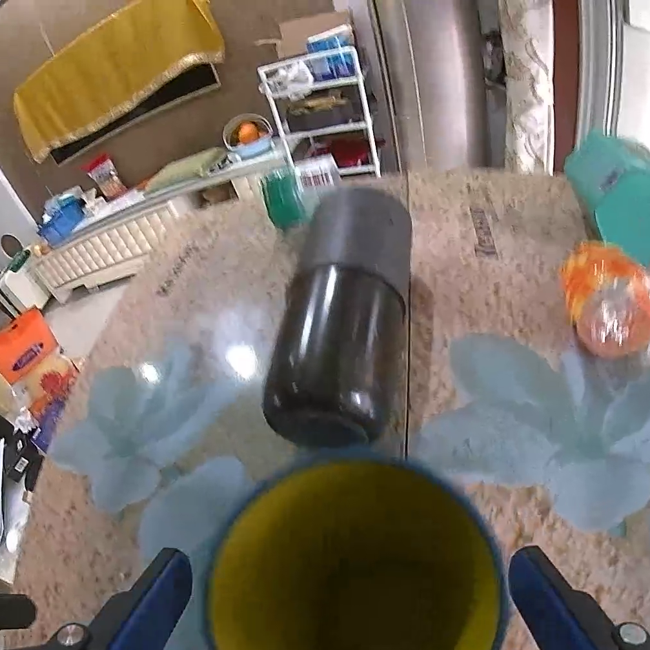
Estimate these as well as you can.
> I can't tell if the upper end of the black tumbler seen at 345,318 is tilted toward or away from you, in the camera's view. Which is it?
away
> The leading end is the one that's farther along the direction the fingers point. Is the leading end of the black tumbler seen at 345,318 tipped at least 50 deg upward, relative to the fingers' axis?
yes
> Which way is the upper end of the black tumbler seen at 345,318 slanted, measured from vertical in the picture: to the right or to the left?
right
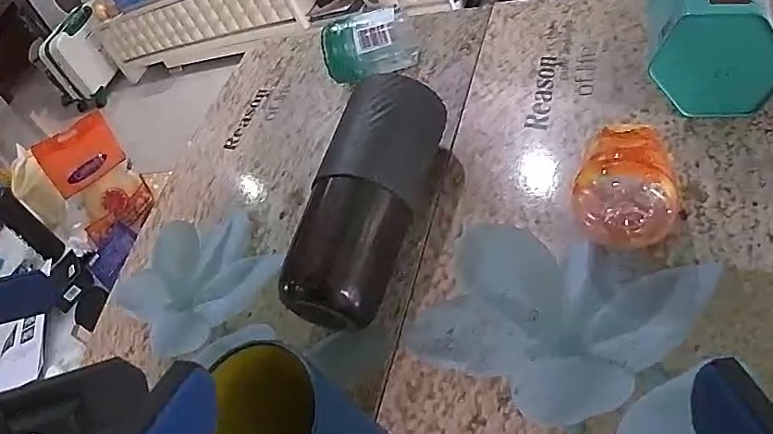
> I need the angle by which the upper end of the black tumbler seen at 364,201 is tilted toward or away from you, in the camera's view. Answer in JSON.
{"direction": "away", "degrees": 23}
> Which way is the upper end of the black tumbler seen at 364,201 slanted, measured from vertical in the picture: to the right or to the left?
right
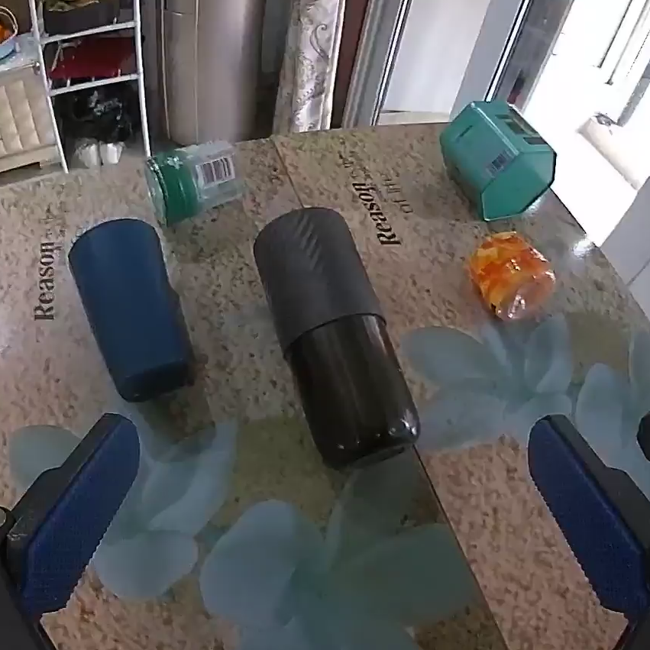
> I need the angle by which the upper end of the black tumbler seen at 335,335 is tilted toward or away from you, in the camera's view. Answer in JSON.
{"direction": "away", "degrees": 21}
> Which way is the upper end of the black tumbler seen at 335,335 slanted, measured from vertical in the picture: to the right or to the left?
left
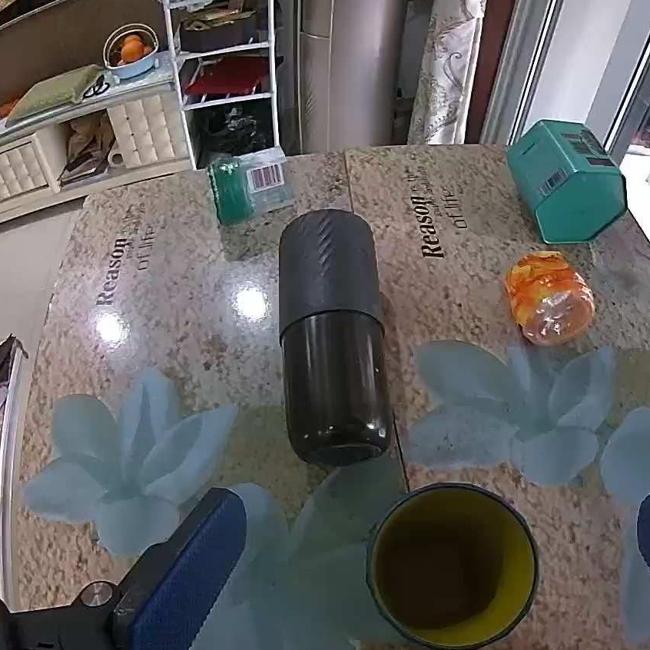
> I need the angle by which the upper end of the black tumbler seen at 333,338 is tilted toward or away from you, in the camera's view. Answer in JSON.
{"direction": "away", "degrees": 26}
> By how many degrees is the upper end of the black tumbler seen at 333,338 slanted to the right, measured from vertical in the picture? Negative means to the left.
-3
